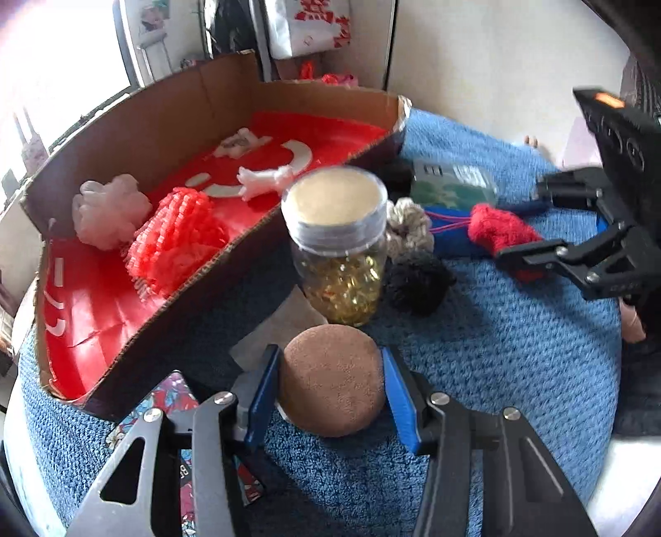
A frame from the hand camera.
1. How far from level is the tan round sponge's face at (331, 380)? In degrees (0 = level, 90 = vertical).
7°.
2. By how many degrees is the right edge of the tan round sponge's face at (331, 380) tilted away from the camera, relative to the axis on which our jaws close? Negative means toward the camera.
-1
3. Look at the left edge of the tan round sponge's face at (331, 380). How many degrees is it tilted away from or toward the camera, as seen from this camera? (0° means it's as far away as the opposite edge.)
1° away from the camera.
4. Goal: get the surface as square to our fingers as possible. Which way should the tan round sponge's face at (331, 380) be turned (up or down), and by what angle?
Turn it 42° down.
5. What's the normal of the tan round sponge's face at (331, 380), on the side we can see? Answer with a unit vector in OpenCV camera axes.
x=-0.01, y=-0.51, z=-0.86
